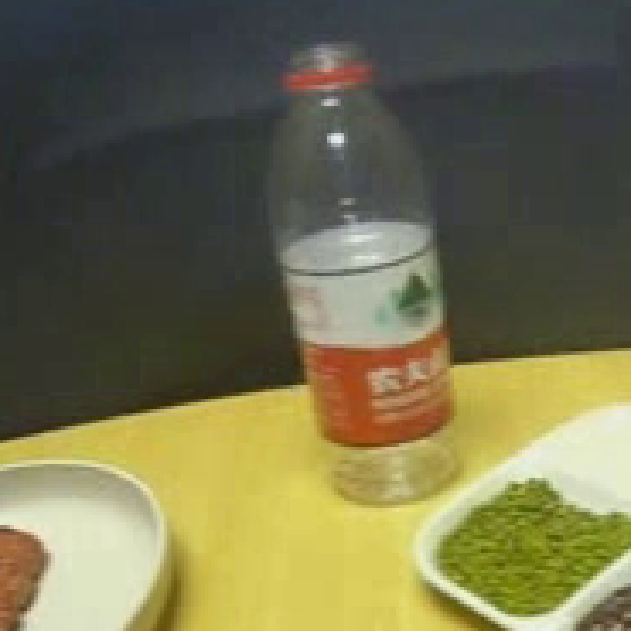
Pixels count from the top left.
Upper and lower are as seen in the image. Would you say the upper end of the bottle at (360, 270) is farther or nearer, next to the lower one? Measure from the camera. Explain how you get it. Ends: upper (322, 45); lower (400, 501)
Axis, lower to upper (right, down, forward): (-0.17, -0.96, -0.22)
Result: Nearer
